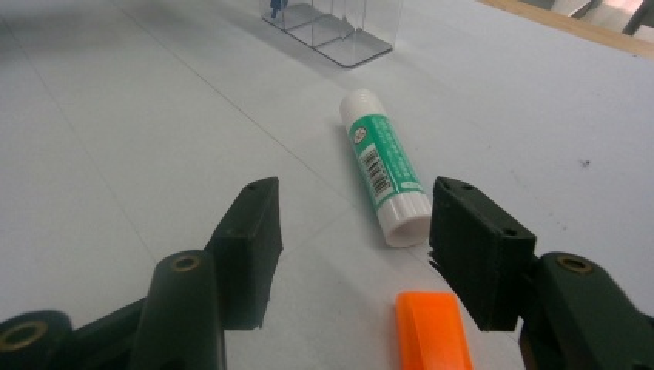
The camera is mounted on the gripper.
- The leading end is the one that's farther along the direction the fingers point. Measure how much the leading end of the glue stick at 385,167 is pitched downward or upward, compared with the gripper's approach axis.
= 33 deg upward
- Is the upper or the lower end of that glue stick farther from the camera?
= the upper end
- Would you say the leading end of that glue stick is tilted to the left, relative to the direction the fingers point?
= yes
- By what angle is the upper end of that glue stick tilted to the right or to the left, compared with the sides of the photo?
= 23 deg to the left
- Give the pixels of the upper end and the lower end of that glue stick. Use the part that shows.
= 353,91 and 417,243
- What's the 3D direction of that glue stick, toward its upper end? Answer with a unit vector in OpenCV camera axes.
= x=-0.20, y=-0.76, z=0.62
